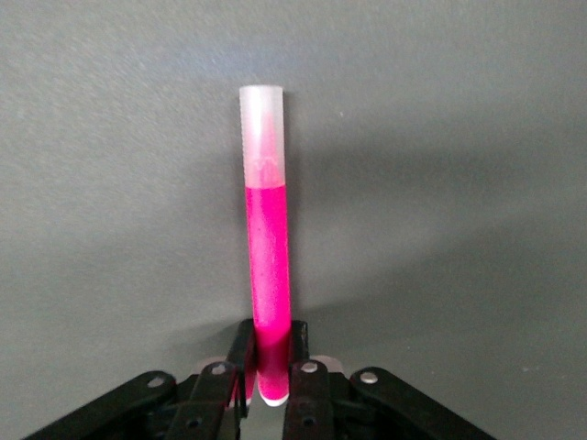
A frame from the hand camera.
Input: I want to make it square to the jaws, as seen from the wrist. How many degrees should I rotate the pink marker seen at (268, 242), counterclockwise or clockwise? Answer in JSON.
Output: {"turn": "none", "degrees": 0}
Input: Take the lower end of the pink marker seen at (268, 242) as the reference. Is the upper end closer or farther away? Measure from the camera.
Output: Closer.
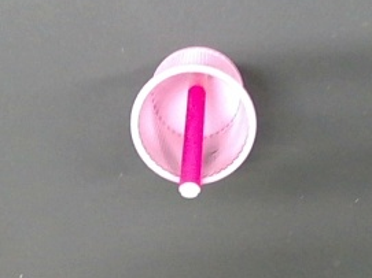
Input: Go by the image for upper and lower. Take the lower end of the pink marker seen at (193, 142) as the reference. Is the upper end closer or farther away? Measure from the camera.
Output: Farther away.
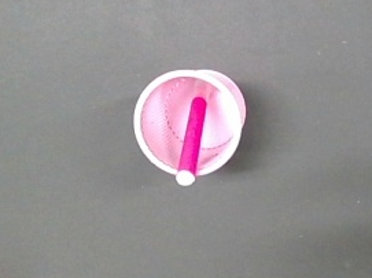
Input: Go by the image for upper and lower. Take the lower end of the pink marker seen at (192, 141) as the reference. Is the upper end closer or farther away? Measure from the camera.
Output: Farther away.
